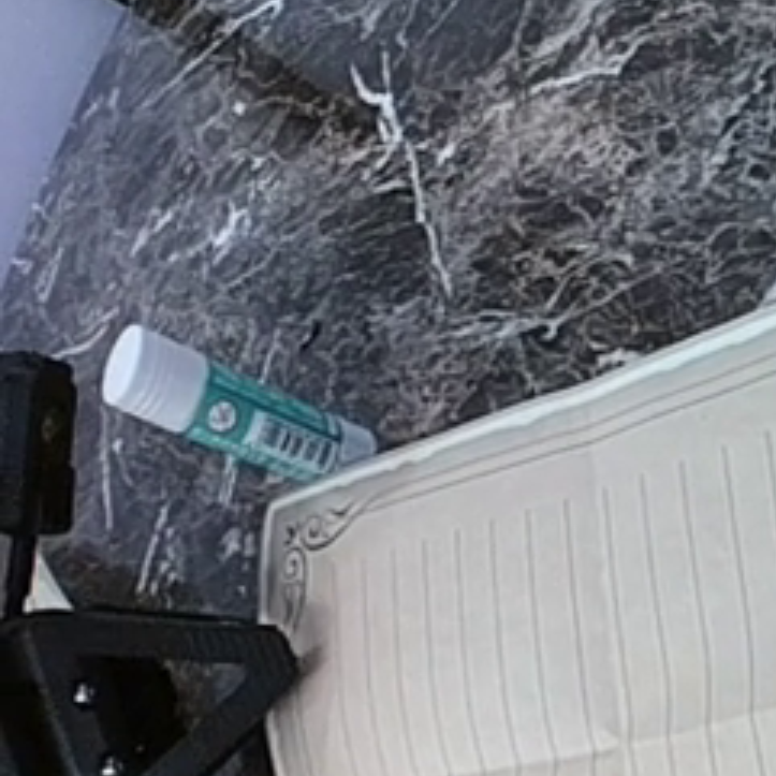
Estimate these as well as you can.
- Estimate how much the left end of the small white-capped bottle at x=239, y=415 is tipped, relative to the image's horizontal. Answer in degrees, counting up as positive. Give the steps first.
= Ends: left x=109, y=359; right x=369, y=468
Result: 23
